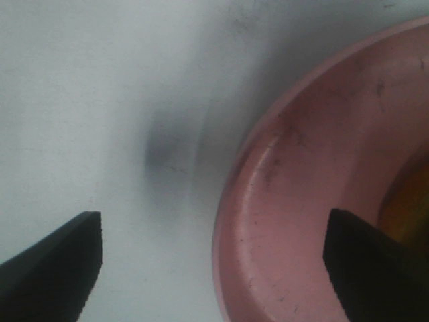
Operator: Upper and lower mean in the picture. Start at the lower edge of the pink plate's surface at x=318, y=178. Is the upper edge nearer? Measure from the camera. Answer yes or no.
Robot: yes
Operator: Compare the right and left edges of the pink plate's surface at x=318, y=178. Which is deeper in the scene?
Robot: the right edge
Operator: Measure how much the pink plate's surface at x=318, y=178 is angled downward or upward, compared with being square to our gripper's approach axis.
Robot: upward by 4 deg
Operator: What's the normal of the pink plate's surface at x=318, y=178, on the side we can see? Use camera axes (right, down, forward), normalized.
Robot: x=0.10, y=0.33, z=-0.94
